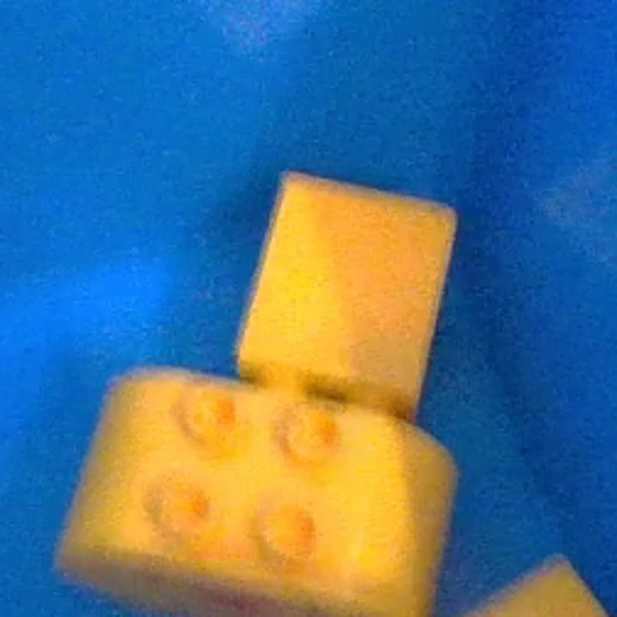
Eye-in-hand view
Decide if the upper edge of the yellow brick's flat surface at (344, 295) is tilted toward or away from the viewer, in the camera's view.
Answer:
Away from the viewer.
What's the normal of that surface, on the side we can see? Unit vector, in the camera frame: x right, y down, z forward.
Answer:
[-0.03, -0.51, -0.86]
